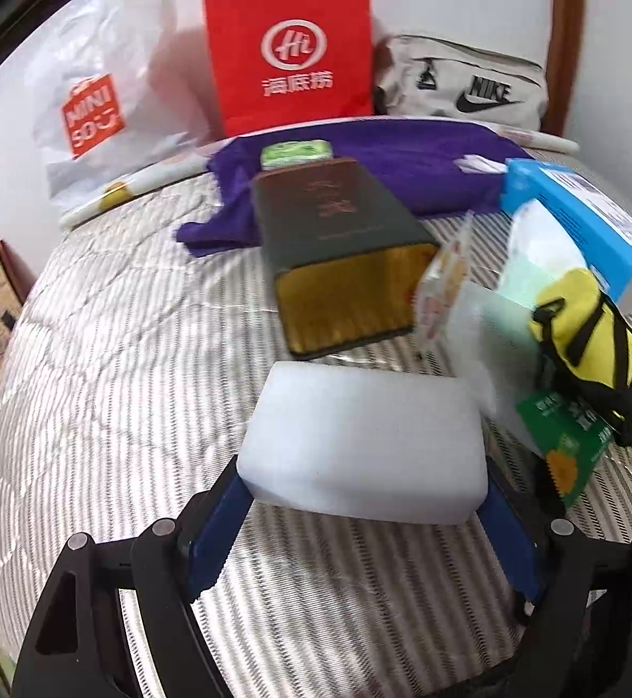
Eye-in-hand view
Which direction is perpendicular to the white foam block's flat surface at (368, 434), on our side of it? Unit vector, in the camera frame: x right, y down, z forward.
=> x=-0.07, y=-0.71, z=-0.70
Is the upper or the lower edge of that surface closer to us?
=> the lower edge
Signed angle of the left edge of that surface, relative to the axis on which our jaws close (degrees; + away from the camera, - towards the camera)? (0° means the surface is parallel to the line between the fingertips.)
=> -1
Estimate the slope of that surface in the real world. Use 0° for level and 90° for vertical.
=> 9 deg
